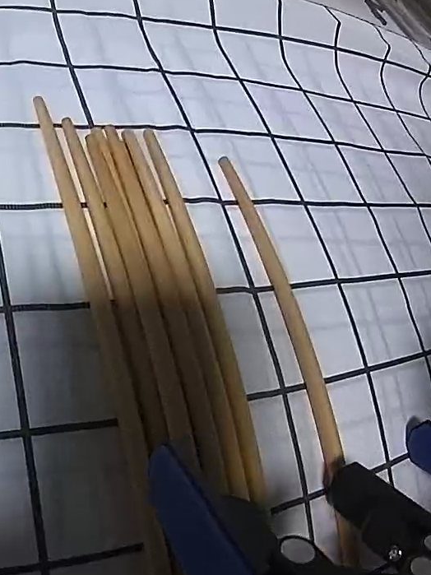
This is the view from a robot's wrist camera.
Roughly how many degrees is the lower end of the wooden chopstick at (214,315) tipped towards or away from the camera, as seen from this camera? 19 degrees towards the camera
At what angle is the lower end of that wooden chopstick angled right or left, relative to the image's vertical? 17 degrees right
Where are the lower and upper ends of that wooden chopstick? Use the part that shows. (259,507) and (146,130)
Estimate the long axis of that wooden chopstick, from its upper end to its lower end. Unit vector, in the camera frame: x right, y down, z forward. [0.30, 0.89, -0.33]
